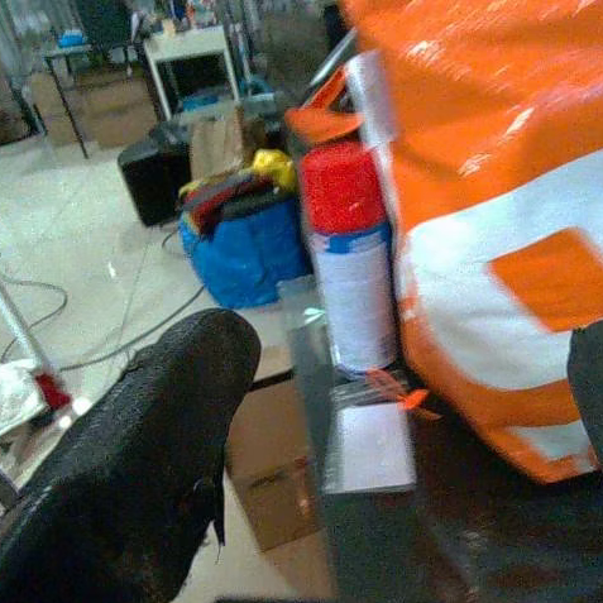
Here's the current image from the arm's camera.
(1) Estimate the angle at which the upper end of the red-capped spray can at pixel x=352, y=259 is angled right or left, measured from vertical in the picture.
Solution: left by 8°
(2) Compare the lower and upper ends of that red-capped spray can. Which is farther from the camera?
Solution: the lower end
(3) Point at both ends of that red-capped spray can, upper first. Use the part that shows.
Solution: x=336, y=143 and x=367, y=372
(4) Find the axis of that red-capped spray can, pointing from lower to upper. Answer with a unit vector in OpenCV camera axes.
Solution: [-0.17, -0.78, -0.60]
